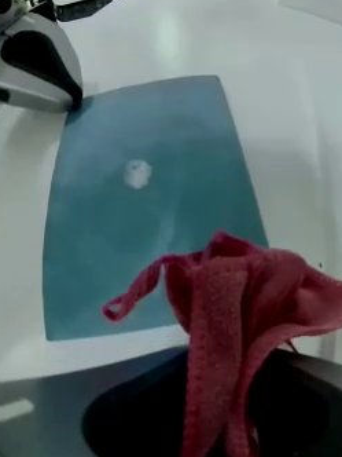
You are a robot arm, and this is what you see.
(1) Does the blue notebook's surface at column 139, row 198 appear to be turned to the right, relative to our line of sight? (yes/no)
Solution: no
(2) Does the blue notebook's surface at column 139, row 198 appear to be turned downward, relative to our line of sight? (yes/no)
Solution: no
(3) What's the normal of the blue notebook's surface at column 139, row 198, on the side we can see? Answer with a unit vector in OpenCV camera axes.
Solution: (-0.19, -0.32, -0.93)
